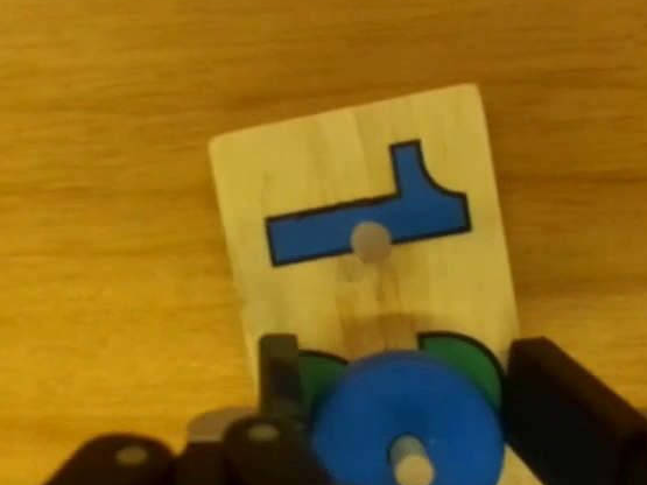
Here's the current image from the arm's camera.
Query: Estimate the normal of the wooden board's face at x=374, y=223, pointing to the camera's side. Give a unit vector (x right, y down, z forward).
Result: [-0.02, -0.02, -1.00]
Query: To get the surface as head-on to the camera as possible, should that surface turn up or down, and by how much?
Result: turn it 3 deg down
